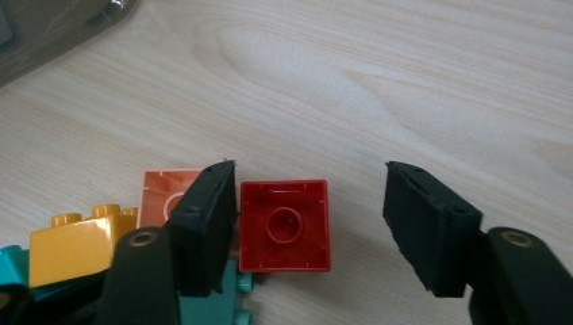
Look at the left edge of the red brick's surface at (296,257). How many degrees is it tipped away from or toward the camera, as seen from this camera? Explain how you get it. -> Normal (right, down, forward): [-0.08, -0.24, -0.97]
Result: away by 3°
